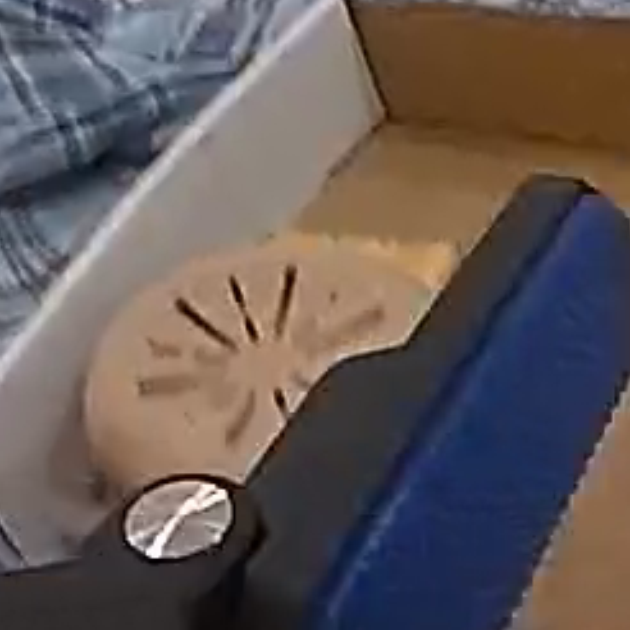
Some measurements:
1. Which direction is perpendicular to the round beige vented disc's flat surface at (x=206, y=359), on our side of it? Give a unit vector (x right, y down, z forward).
[-0.16, -0.76, -0.64]
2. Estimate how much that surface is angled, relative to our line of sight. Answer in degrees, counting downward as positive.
-49
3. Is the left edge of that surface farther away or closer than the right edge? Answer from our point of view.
Farther away.
